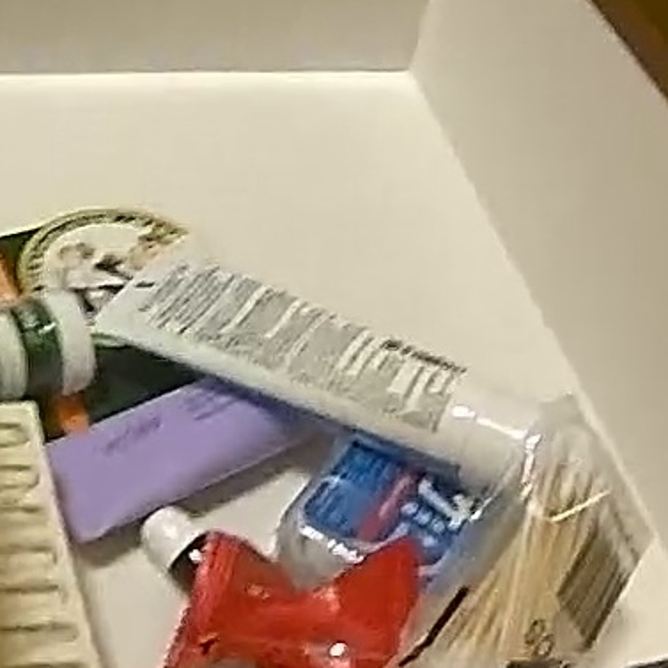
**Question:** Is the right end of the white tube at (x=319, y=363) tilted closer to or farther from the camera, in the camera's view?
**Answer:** Closer to the camera.

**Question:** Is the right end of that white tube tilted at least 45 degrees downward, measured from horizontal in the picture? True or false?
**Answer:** False.

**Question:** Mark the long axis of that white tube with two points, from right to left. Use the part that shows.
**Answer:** (x=528, y=454) and (x=108, y=274)

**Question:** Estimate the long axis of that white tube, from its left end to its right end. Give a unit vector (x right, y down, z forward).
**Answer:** (0.86, 0.35, -0.38)

